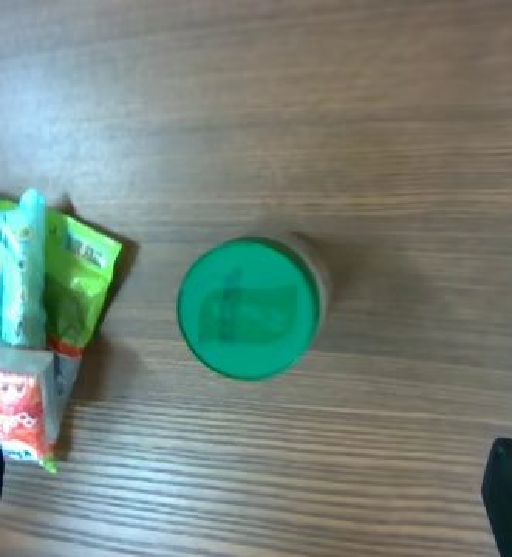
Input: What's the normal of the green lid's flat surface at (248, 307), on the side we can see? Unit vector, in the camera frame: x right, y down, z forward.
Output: (-0.22, 0.14, -0.97)
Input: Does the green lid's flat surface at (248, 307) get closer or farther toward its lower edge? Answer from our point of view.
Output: Farther
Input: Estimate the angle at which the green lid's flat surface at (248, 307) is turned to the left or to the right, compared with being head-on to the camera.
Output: 14 deg left
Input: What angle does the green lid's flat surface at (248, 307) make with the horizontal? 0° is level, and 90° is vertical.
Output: 0 deg
